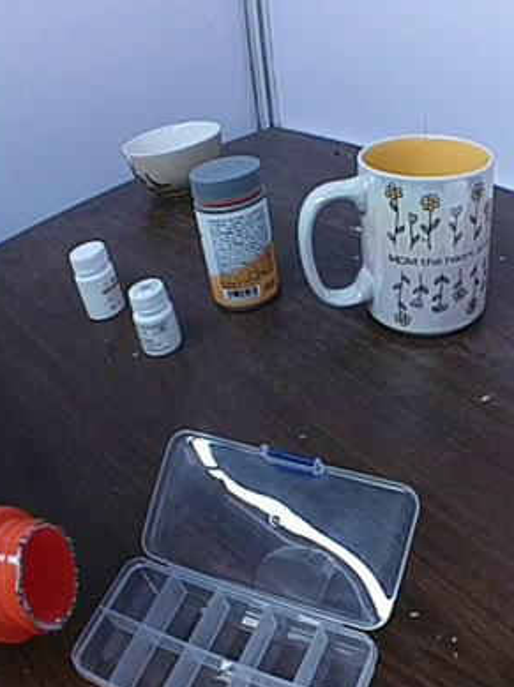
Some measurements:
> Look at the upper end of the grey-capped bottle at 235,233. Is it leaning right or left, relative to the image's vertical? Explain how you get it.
Ends: upper 223,157; lower 250,310
Result: left
